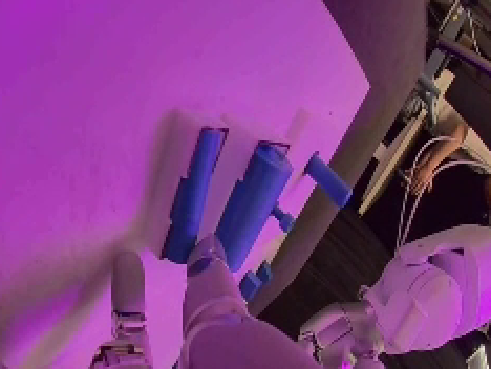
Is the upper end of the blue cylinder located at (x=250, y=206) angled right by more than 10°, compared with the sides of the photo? yes
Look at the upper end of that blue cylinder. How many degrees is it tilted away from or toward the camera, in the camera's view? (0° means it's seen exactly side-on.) toward by 23°
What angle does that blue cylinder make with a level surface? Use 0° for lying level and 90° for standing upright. 4°
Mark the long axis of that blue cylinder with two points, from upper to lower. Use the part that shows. (x=280, y=150) and (x=221, y=261)
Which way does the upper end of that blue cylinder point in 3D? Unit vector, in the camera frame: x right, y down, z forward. [0.50, -0.80, -0.34]
